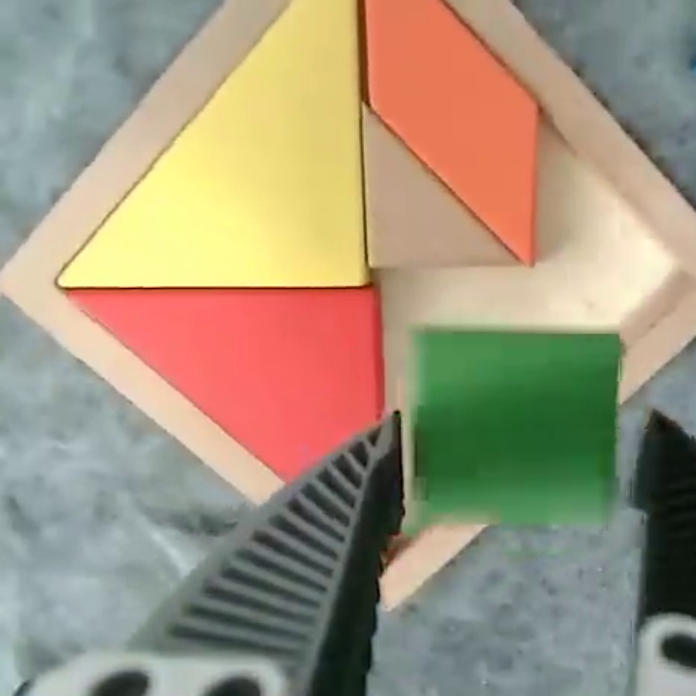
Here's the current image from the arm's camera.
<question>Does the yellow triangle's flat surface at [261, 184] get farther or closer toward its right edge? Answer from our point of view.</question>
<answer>closer</answer>
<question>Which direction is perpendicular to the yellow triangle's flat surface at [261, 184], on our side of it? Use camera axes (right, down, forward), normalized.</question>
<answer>[-0.19, 0.23, -0.95]</answer>
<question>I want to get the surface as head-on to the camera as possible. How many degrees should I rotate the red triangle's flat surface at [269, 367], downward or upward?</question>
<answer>turn it up by 18°</answer>
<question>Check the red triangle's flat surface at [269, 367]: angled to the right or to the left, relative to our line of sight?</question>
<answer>left</answer>
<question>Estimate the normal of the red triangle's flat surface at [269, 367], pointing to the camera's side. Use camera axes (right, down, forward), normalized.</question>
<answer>[-0.19, 0.26, -0.95]</answer>
